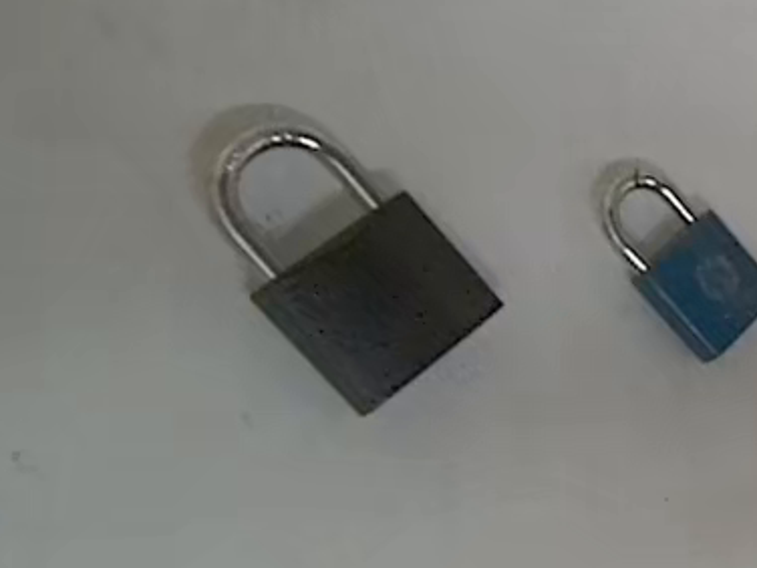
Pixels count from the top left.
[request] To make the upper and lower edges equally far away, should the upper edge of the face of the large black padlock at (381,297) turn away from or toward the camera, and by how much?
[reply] turn it toward the camera by 10°
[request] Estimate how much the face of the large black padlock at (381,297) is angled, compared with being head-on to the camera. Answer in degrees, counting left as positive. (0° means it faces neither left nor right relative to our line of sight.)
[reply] -16
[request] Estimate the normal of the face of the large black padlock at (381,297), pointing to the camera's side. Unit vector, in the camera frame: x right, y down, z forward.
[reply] (0.27, -0.17, -0.95)
